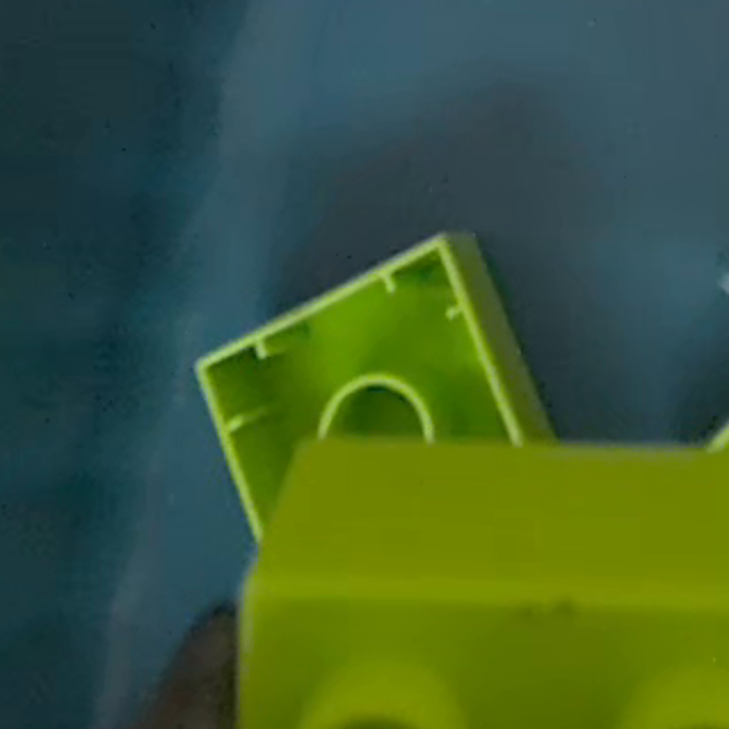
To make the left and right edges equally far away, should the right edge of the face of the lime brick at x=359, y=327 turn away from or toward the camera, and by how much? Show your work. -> Normal (right, down, forward): (-0.05, 0.17, -0.98)
Result: Turn it away from the camera by 3 degrees
